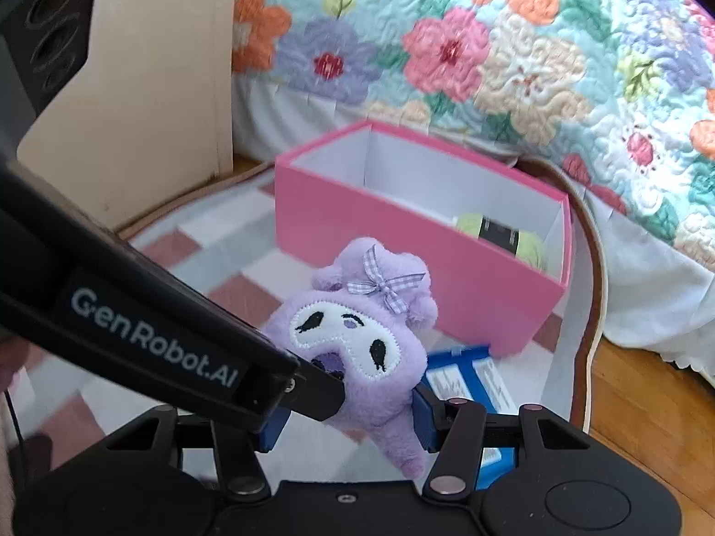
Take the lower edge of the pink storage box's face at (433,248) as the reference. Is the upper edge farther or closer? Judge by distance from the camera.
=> closer
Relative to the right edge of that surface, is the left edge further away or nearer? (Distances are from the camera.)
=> further away
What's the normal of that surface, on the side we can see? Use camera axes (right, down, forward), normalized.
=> (-0.50, 0.53, -0.68)
